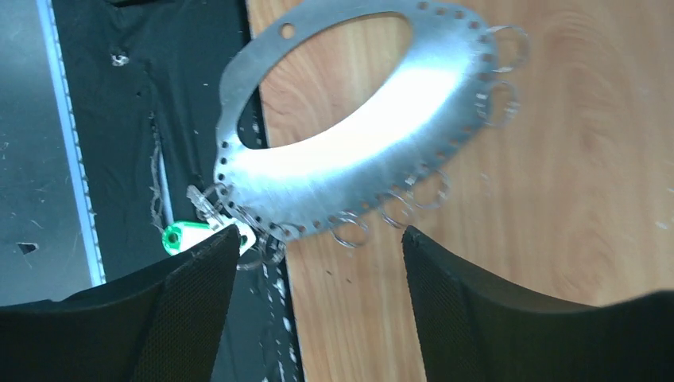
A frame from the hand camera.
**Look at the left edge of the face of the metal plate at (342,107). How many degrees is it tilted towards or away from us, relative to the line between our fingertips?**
away from us by 8°

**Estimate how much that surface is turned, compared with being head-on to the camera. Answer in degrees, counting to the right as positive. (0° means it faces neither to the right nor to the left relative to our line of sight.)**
-7

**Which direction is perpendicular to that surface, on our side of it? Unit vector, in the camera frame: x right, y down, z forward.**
[-0.13, 0.07, -0.99]

